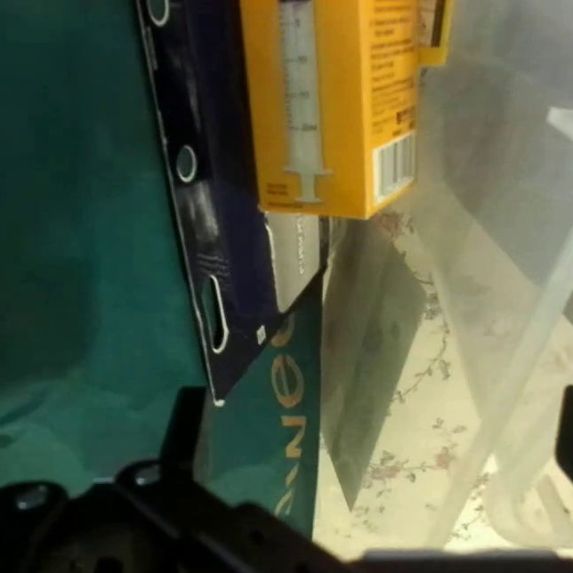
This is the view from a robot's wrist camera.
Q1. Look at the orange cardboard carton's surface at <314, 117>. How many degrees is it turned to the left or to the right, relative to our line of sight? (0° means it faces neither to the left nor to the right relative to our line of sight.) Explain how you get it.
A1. Normal (right, down, forward): x=-0.47, y=0.35, z=-0.81
Result: Left by 26 degrees.

